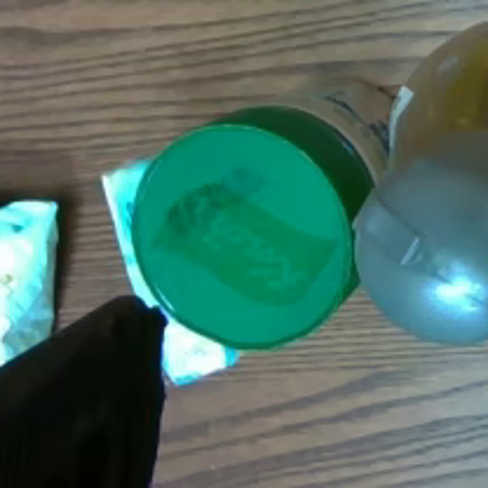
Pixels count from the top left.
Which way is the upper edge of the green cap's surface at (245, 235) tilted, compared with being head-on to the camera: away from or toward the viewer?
Toward
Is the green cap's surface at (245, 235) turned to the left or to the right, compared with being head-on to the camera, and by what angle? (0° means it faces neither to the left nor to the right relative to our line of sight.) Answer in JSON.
{"direction": "left", "degrees": 28}
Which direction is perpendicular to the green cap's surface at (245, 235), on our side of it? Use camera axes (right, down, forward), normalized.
x=-0.45, y=0.33, z=-0.83
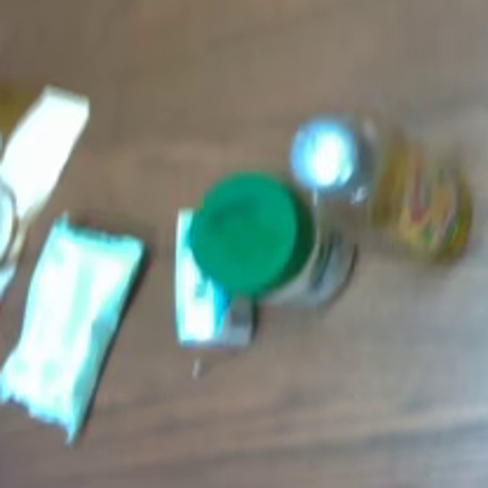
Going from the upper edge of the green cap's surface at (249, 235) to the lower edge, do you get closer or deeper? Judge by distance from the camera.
Closer
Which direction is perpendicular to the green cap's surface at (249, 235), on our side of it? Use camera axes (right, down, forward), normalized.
x=-0.49, y=-0.14, z=-0.86
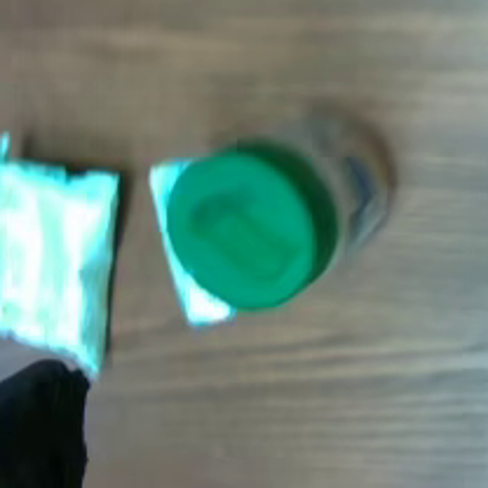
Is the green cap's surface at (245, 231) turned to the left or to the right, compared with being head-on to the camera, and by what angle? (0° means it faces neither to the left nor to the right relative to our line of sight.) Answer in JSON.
{"direction": "left", "degrees": 31}
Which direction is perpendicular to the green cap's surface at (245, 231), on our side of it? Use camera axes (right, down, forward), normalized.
x=-0.50, y=0.26, z=-0.83
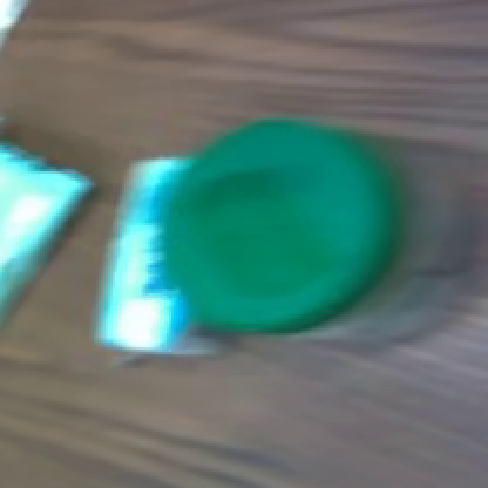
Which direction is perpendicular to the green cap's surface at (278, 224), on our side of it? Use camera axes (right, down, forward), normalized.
x=-0.42, y=-0.12, z=-0.90
